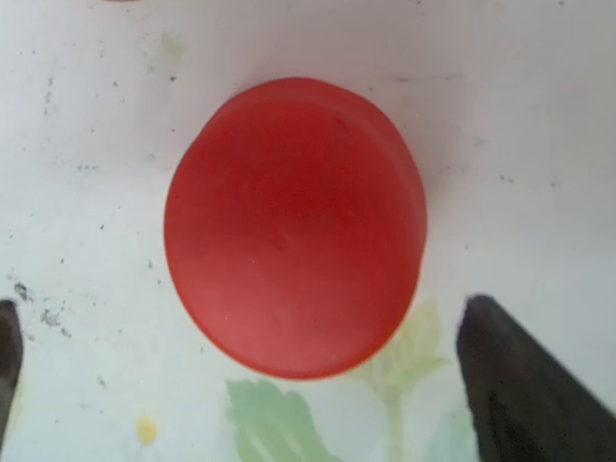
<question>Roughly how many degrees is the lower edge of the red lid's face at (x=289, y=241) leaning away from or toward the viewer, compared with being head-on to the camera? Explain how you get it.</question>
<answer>Normal (right, down, forward): x=-0.12, y=0.28, z=-0.95
Result: 17 deg away.</answer>
